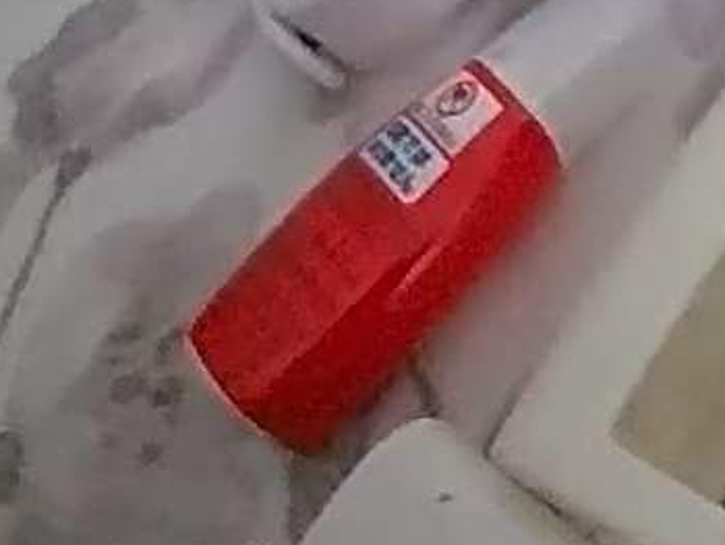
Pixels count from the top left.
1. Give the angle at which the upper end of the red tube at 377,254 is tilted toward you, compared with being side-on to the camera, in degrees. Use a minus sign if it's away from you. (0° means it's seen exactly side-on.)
0
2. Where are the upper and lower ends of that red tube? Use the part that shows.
520,95 and 244,422
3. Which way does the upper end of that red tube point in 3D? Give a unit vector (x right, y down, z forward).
[0.67, -0.74, -0.02]
